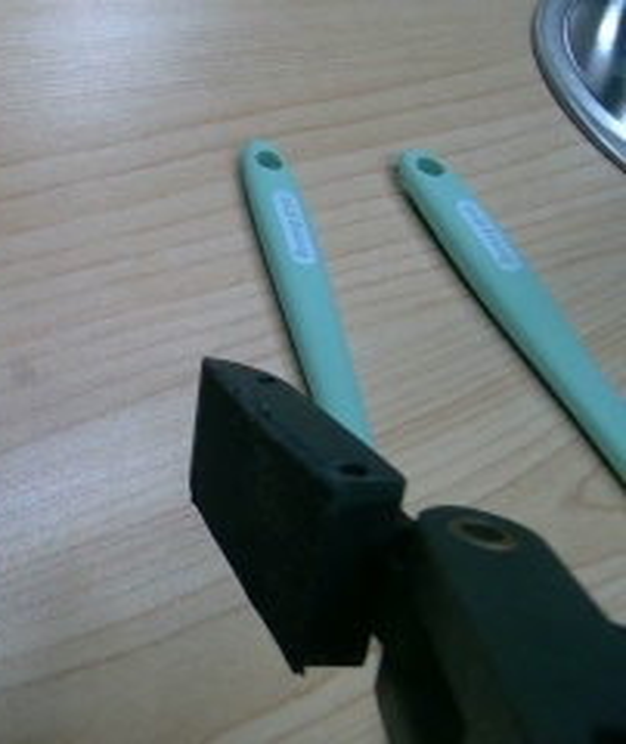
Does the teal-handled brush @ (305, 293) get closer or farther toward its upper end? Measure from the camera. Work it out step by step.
Ends: upper (254, 141); lower (356, 448)
Axis, lower to upper (right, down, forward): (-0.26, -0.91, 0.34)
Result: farther

